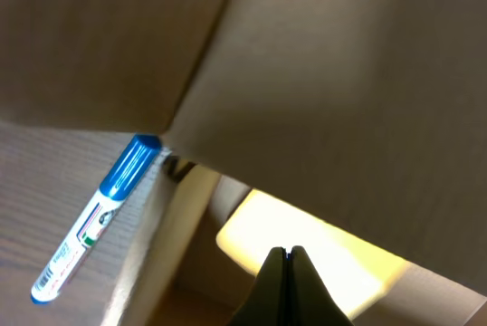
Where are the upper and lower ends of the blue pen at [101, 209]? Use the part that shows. [152, 134] and [36, 303]
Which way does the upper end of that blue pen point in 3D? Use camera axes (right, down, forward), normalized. [0.59, -0.70, -0.39]
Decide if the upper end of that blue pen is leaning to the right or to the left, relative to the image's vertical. to the right
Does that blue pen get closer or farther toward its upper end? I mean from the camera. closer
